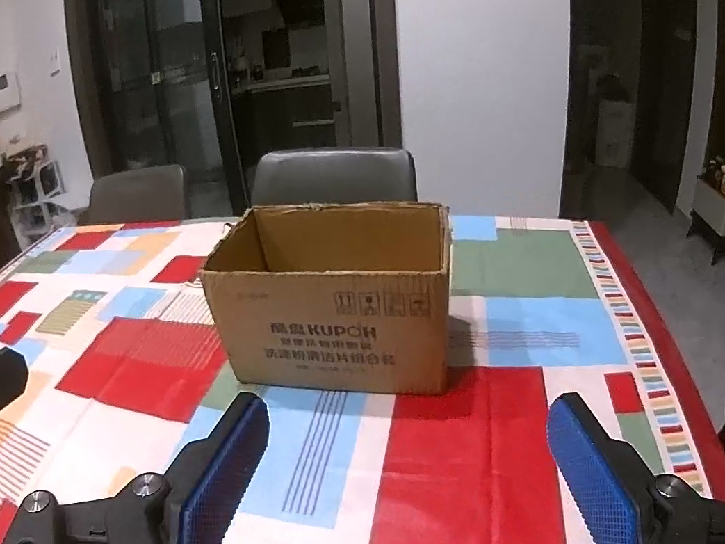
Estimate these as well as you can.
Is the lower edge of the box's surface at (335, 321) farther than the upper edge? yes
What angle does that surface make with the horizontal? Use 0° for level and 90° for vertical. 88°
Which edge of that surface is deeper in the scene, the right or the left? left
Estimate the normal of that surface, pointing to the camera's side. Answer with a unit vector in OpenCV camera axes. (-0.17, 0.55, -0.82)
